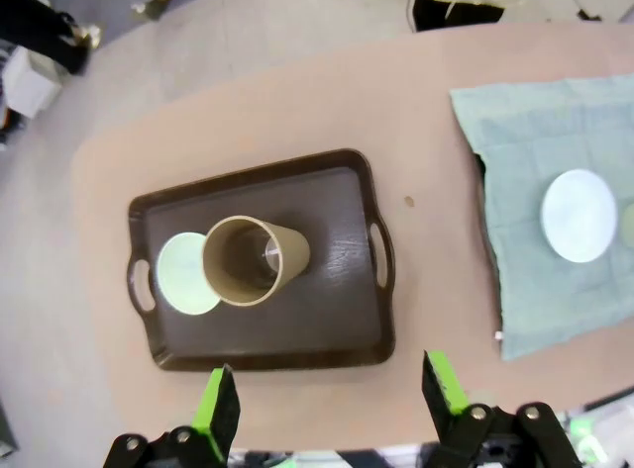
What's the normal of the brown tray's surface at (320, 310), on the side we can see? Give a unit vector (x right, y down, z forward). (-0.22, 0.02, -0.98)
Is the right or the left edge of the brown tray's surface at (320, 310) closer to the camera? Right.
